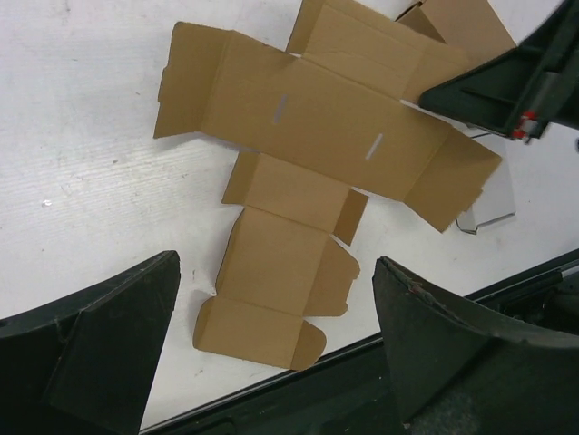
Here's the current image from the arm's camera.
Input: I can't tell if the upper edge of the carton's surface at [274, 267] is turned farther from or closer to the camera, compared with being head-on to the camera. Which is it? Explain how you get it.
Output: Normal (right, down, forward): x=0.22, y=0.11, z=-0.97
Result: Closer to the camera.
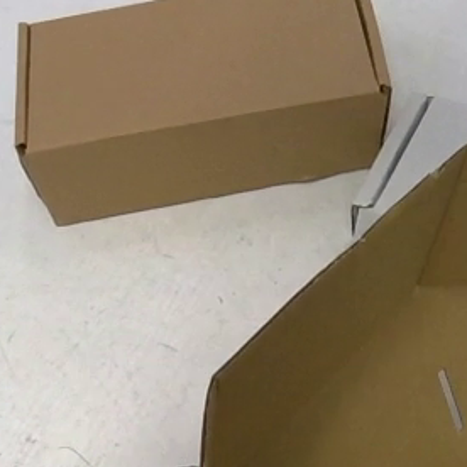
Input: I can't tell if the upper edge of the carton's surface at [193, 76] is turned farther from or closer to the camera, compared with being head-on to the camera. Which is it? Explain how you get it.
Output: Normal (right, down, forward): x=-0.11, y=-0.58, z=-0.80
Result: Farther from the camera.
